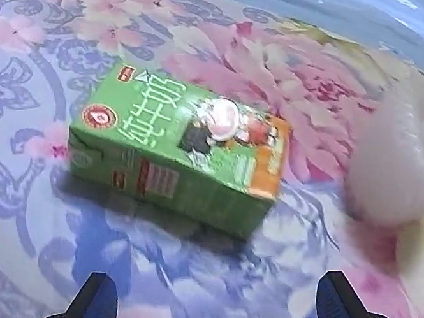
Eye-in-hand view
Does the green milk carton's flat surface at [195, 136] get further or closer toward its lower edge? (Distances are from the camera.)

Closer.

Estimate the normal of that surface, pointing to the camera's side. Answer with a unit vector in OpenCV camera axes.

[0.24, -0.61, -0.76]

